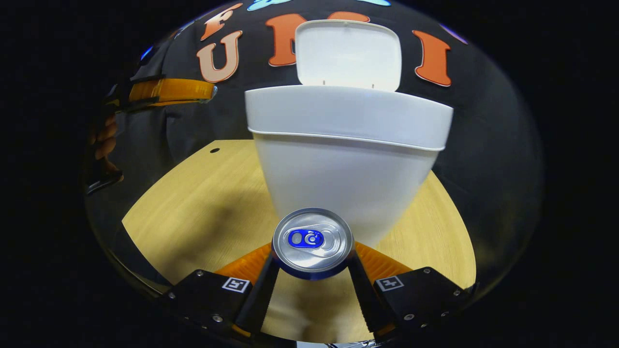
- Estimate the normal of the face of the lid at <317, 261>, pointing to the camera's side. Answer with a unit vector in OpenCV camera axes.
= x=0.01, y=-0.63, z=-0.78
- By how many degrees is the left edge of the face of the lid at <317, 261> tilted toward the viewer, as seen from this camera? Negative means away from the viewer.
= 4
